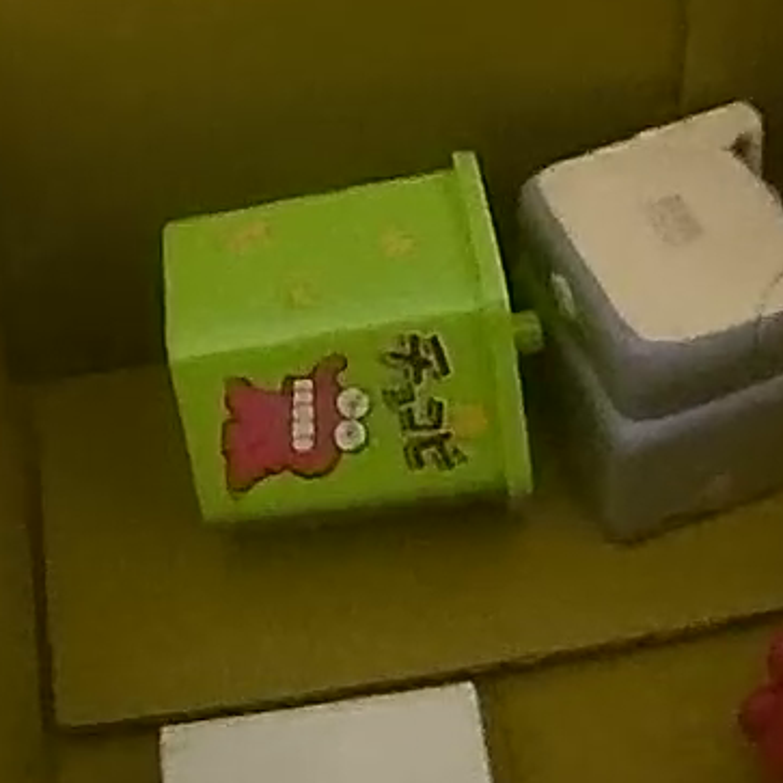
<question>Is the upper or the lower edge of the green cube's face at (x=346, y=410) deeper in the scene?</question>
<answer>The lower edge</answer>
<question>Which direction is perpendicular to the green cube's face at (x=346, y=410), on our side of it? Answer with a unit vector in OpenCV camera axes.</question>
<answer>(0.01, 0.35, -0.94)</answer>
